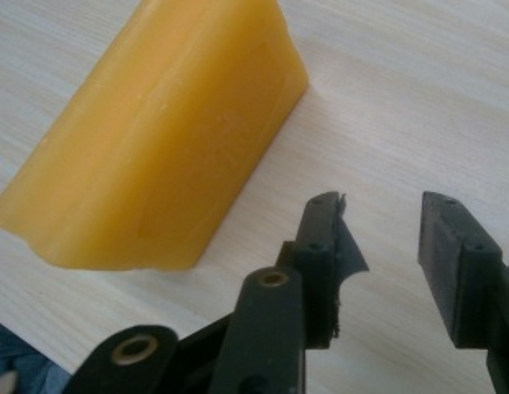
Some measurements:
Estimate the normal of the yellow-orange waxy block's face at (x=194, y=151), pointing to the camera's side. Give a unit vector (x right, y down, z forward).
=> x=0.76, y=0.45, z=-0.48
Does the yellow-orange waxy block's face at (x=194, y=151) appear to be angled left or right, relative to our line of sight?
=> right
